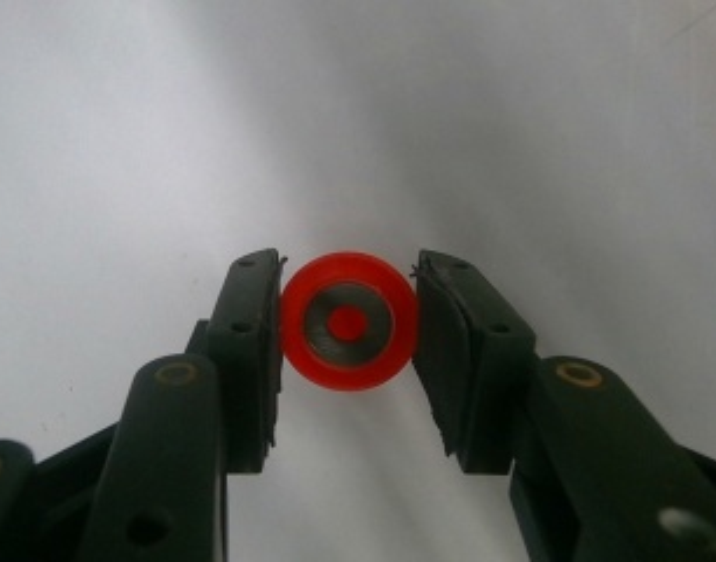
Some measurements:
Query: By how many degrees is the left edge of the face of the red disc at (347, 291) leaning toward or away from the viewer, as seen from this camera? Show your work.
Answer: Normal (right, down, forward): [0.02, 0.26, -0.97]
Result: 0°
